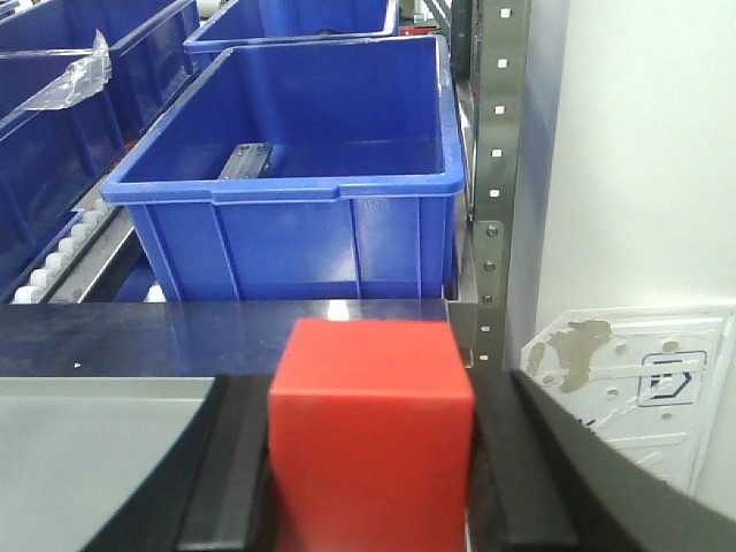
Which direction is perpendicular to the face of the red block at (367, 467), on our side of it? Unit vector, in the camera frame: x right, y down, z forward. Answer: (0.06, 0.43, -0.90)
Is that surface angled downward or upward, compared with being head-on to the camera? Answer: Downward
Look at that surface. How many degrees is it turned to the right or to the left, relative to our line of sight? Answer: 5° to the right
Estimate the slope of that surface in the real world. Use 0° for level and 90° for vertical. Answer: 86°
